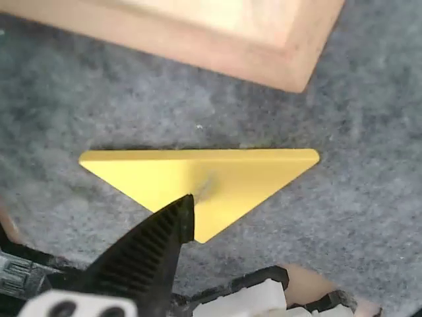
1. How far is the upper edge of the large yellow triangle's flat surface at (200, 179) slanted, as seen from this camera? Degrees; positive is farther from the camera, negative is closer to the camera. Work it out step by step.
Normal (right, down, forward): [0.00, 0.60, -0.80]
Result: -41
